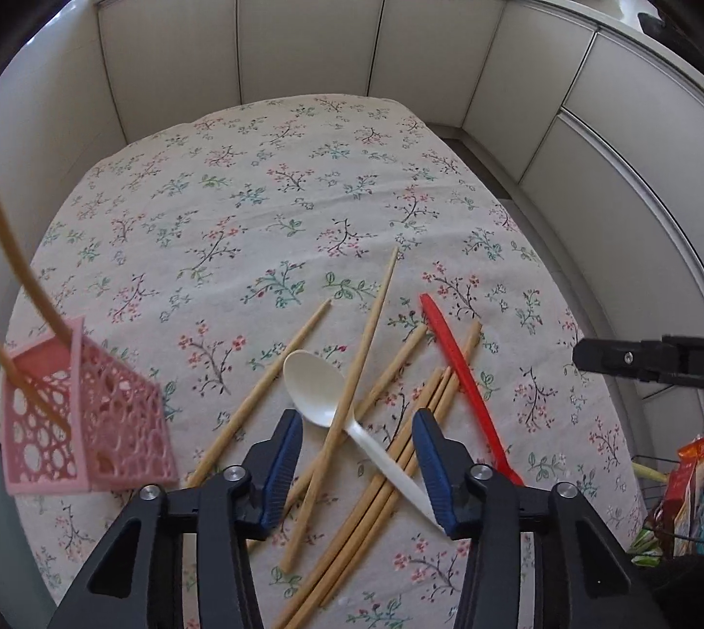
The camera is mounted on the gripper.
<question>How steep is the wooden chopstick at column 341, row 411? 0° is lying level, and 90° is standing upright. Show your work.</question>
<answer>Ends: lower column 285, row 572; upper column 397, row 247
Axis, upper to lower (right, down, forward): (-0.31, 0.82, -0.47)
Up: (0.10, -0.48, -0.87)
Result: 1°</answer>
